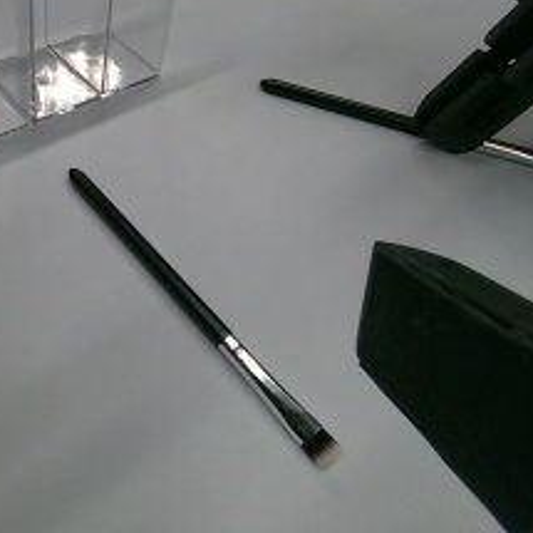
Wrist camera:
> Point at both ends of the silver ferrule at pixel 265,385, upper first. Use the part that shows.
223,338 and 312,437
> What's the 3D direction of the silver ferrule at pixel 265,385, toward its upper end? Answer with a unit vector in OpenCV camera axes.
x=-0.68, y=-0.69, z=0.24
